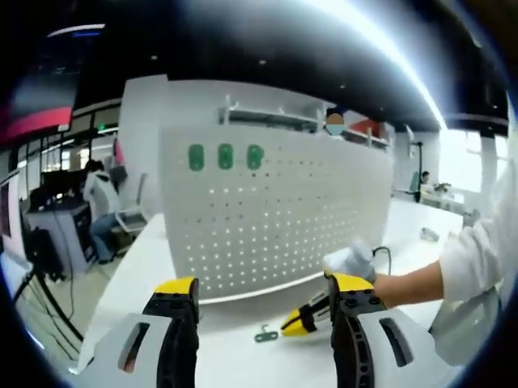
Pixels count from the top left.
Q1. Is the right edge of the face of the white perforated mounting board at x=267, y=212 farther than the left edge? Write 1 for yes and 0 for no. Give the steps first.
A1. Normal (right, down, forward): [0.35, 0.17, -0.92]
Result: 1

